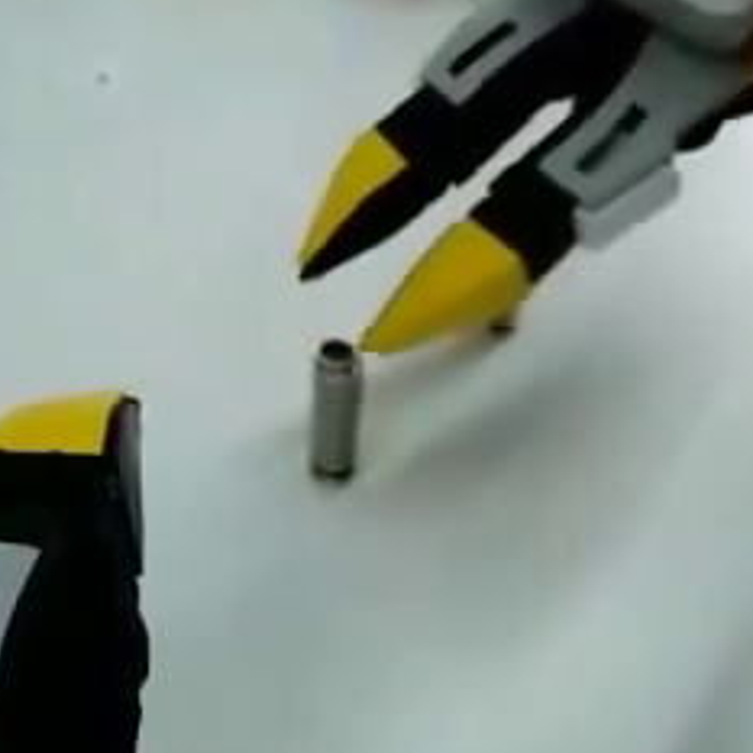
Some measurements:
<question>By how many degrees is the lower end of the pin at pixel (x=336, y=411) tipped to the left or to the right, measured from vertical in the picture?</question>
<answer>4 degrees left</answer>
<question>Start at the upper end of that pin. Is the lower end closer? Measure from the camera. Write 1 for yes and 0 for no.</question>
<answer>0</answer>
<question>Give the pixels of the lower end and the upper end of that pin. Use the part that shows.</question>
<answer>(x=331, y=480) and (x=341, y=342)</answer>
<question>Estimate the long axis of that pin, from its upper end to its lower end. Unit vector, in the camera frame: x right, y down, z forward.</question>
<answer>[-0.10, 0.74, 0.67]</answer>
